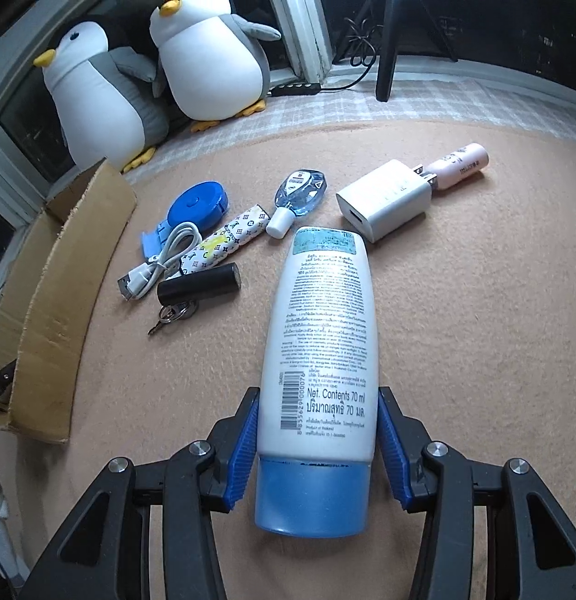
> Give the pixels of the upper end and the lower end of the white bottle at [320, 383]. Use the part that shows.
[329, 228] and [310, 537]
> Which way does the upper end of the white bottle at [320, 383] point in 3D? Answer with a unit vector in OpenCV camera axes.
[0.11, -0.86, 0.50]
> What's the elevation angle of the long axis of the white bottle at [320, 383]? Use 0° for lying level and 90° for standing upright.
4°
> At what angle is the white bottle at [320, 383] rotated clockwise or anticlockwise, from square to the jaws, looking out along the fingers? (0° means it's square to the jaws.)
Clockwise by 5°
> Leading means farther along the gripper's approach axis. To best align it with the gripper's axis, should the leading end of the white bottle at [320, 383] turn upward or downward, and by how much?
Turn it down by 49°
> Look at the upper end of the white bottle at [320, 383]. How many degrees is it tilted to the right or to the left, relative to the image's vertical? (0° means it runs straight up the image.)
Right by 4°
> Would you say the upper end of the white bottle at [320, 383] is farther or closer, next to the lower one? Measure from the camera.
Farther
